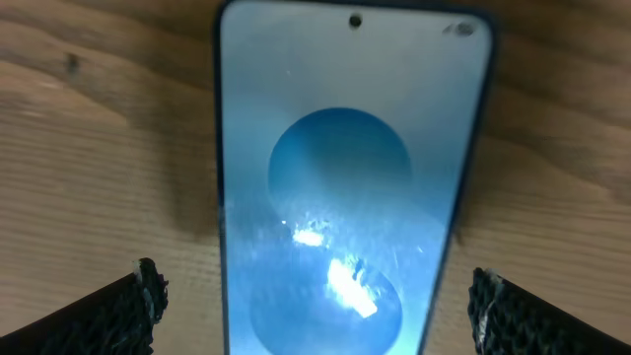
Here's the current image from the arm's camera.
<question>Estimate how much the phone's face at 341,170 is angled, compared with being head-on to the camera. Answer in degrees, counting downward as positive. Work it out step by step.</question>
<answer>Normal (right, down, forward): [-0.04, 0.32, -0.95]
Result: 17</answer>
